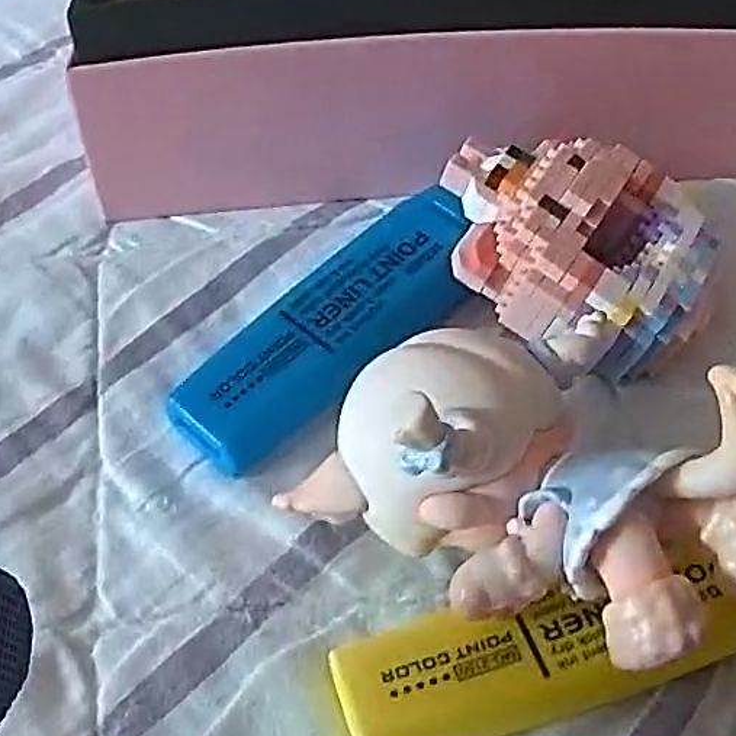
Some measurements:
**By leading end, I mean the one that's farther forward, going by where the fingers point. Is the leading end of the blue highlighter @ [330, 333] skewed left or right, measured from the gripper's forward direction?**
Right

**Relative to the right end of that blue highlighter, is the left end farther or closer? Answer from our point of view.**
Closer

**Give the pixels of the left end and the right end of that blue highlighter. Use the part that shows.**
[194, 454] and [467, 212]

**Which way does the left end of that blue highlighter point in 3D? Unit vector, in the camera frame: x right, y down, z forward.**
(-0.65, 0.61, -0.45)

